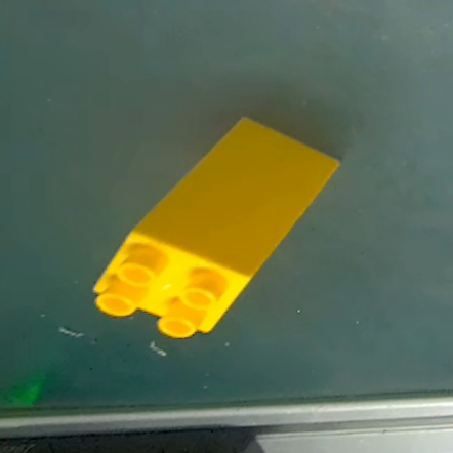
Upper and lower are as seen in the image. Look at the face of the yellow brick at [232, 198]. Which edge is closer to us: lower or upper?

Lower

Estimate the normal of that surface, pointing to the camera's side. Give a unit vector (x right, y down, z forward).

[0.22, -0.42, -0.88]

